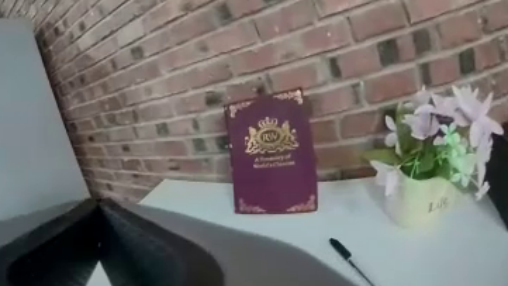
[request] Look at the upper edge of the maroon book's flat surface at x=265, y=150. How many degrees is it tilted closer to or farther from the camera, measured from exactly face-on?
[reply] 2 degrees closer
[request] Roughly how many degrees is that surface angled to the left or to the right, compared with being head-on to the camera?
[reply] 7 degrees left
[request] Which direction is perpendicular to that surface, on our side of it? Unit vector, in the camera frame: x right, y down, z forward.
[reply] x=-0.17, y=0.01, z=-0.99
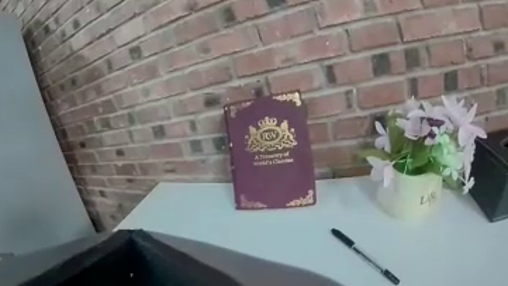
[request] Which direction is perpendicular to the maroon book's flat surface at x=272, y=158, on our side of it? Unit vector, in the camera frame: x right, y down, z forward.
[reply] x=-0.08, y=-0.04, z=-1.00
